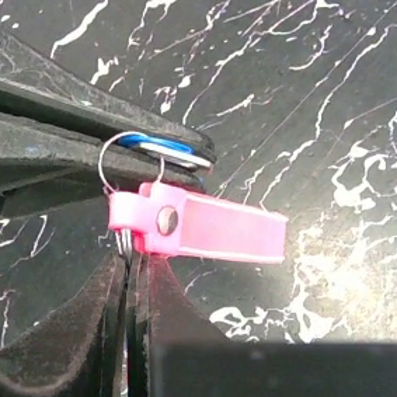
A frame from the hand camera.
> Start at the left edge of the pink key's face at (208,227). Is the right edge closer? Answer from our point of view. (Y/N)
N
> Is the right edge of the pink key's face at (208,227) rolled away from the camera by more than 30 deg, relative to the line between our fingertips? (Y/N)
Y
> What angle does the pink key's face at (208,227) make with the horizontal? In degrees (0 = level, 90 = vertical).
61 deg
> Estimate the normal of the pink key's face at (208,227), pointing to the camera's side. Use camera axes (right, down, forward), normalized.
(0.78, 0.05, -0.62)
